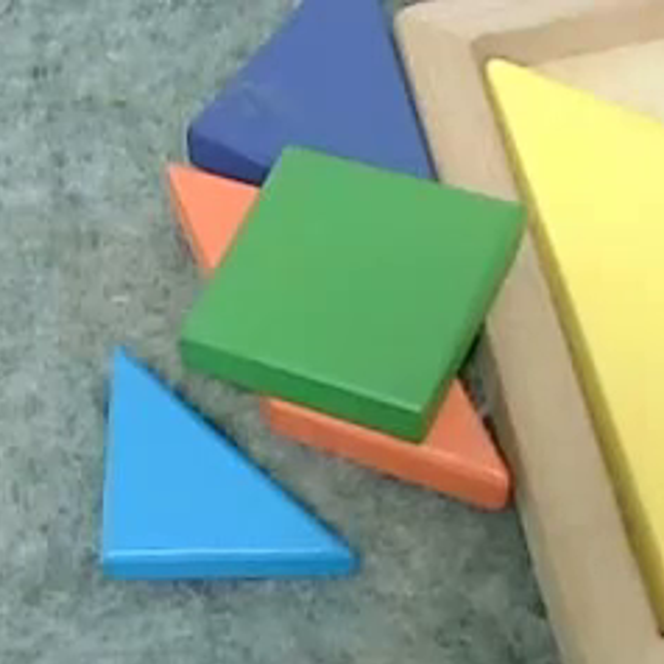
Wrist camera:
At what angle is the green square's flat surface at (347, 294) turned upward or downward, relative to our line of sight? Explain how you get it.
Normal (right, down, forward): [0.03, -0.57, -0.82]
Result: Up by 36 degrees.
